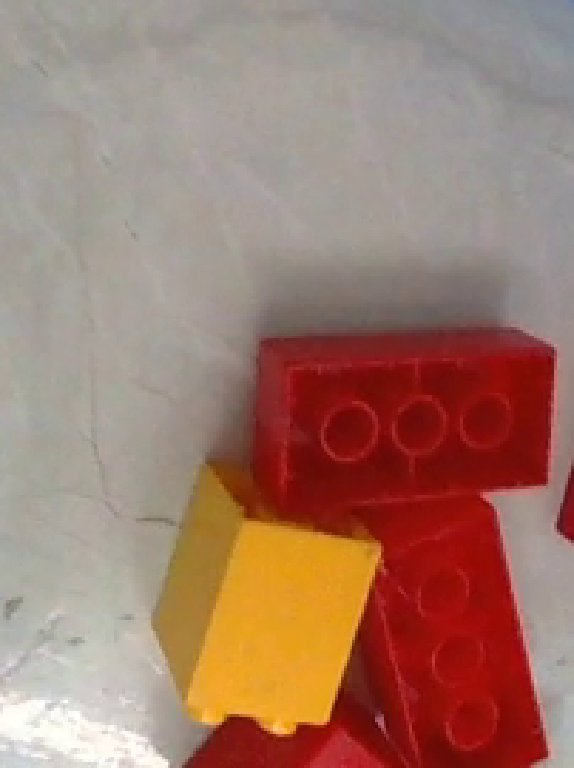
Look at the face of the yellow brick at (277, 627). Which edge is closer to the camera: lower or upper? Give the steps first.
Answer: Normal (right, down, forward): x=0.30, y=0.29, z=-0.91
Result: upper
